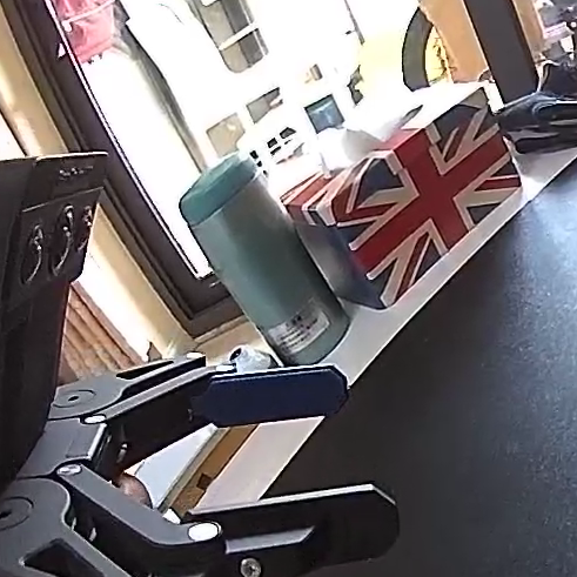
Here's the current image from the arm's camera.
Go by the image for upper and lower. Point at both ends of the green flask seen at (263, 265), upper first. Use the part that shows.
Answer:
(208, 169) and (323, 358)
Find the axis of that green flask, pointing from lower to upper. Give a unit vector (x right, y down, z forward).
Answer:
[-0.55, -0.78, -0.32]
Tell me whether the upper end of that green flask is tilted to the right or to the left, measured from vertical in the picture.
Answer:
left
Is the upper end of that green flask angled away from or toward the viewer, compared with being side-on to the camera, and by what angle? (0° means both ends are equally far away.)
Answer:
toward by 16 degrees
